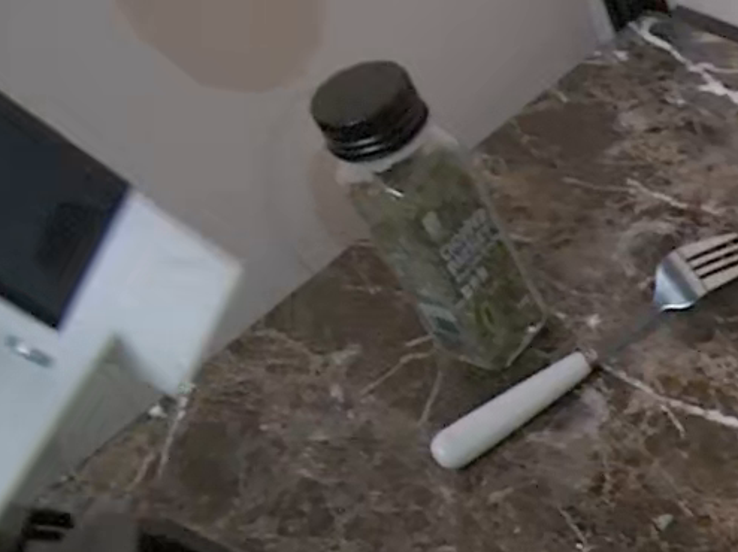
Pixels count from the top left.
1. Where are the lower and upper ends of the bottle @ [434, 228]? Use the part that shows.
[511, 365] and [344, 69]
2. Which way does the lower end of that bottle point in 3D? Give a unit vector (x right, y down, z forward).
x=0.47, y=0.79, z=0.40
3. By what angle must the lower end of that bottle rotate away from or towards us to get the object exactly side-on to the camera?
Turn it towards us by 23 deg
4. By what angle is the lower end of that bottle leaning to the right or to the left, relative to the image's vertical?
Right by 29 deg
